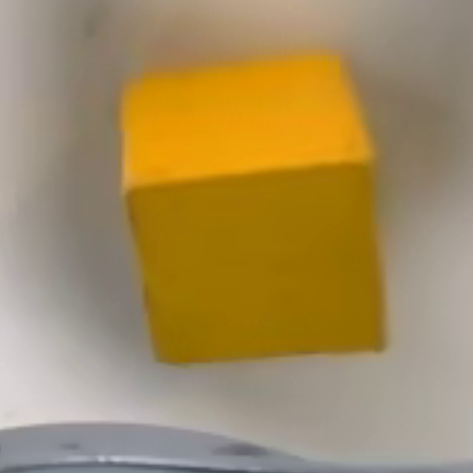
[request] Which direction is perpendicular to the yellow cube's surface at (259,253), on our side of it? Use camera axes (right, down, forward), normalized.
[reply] [0.03, 0.52, -0.85]
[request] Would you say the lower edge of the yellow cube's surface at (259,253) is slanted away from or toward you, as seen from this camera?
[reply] Away
